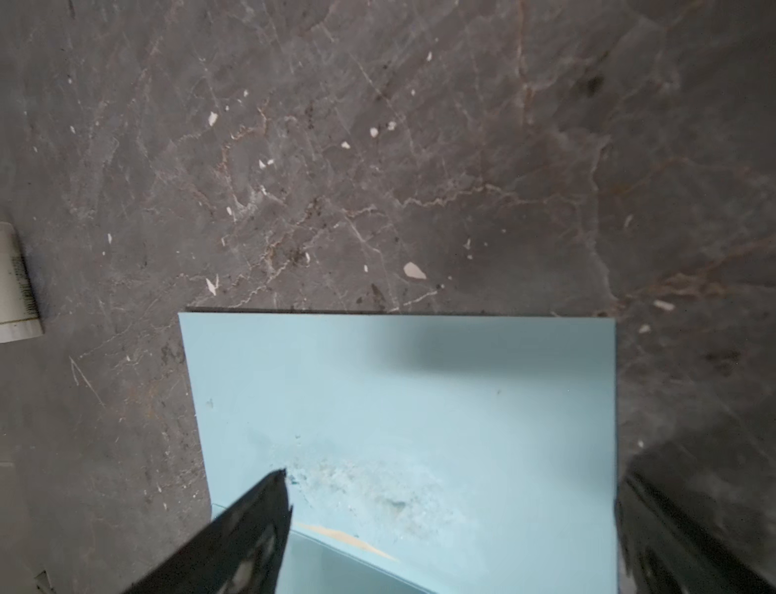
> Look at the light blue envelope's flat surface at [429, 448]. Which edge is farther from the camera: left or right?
left
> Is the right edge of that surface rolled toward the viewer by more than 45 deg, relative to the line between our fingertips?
no
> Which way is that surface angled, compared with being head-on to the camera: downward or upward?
down
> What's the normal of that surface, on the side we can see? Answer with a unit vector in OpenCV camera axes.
(-0.60, 0.16, -0.78)
